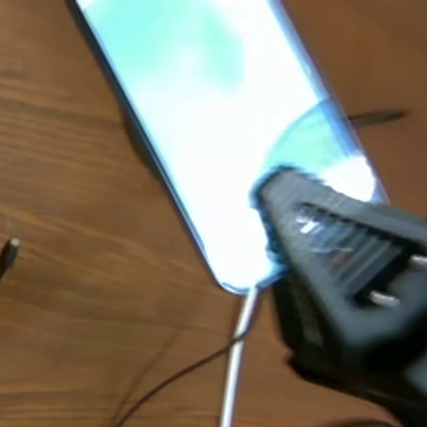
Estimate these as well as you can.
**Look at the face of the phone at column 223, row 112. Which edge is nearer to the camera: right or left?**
left

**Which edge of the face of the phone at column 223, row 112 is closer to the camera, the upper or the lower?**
lower

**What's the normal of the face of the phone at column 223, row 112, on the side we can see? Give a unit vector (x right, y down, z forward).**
[0.47, -0.07, -0.88]

